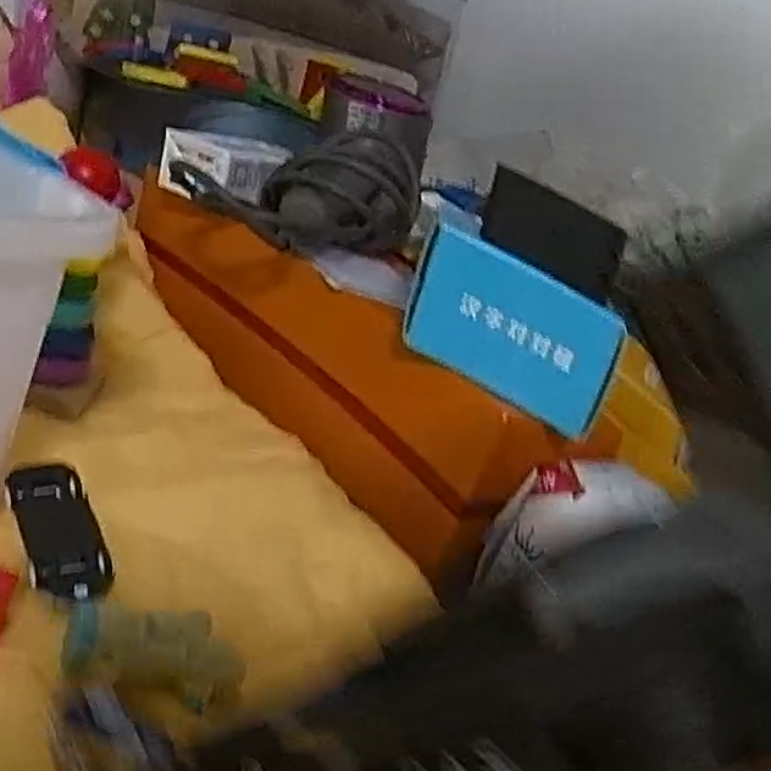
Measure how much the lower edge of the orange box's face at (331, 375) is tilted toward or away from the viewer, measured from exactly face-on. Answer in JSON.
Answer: {"direction": "toward", "degrees": 4}
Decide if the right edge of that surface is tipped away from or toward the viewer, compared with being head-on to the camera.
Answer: toward
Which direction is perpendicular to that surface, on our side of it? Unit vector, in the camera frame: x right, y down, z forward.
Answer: x=-0.64, y=-0.05, z=-0.77
